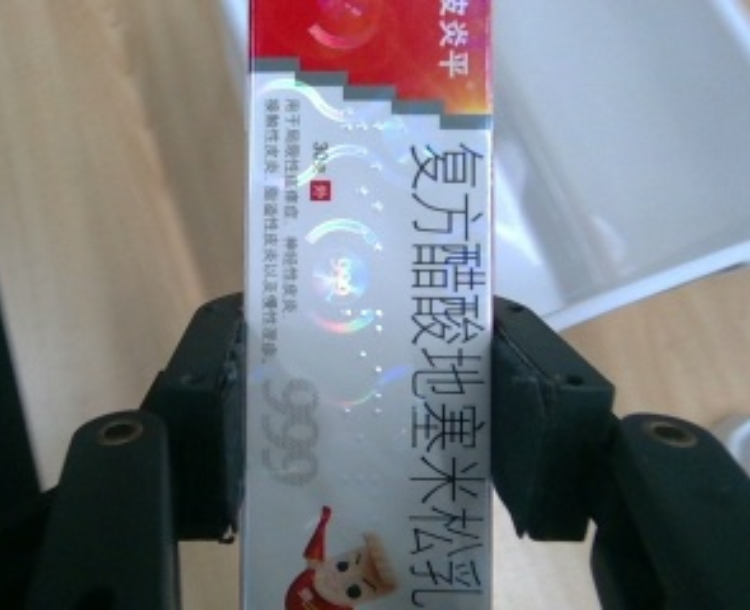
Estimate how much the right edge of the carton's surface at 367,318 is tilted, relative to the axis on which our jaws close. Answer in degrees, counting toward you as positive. 2
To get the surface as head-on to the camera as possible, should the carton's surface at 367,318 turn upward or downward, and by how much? Turn it down by 2 degrees
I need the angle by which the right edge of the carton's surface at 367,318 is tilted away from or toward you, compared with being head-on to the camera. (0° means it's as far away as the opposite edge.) Away by 4 degrees
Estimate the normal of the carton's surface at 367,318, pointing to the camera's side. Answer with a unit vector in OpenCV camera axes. x=0.08, y=-0.05, z=-1.00
